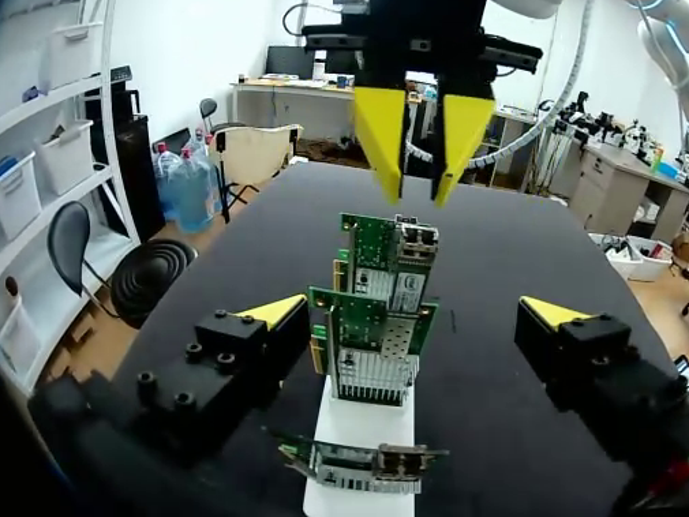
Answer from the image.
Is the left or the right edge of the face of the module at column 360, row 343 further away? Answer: Left
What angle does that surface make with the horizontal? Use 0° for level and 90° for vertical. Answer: 84°
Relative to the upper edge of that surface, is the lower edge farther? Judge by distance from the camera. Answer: Yes
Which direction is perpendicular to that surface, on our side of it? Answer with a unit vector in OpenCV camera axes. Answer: x=-0.24, y=0.53, z=-0.81
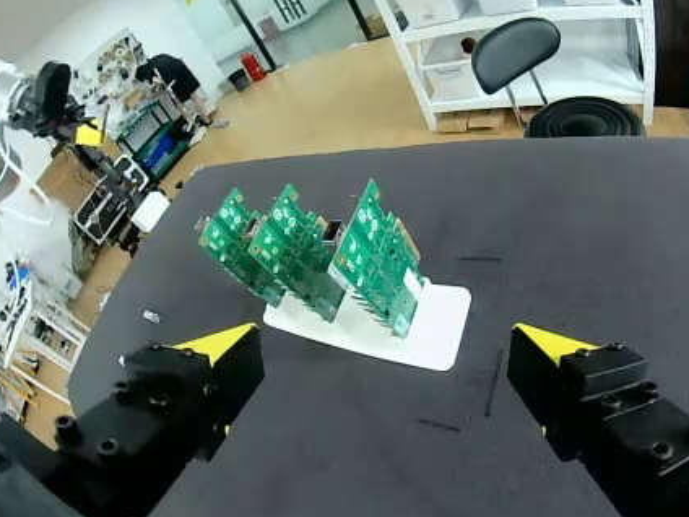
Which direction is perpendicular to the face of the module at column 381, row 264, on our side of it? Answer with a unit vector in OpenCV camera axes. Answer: x=0.79, y=0.07, z=-0.60
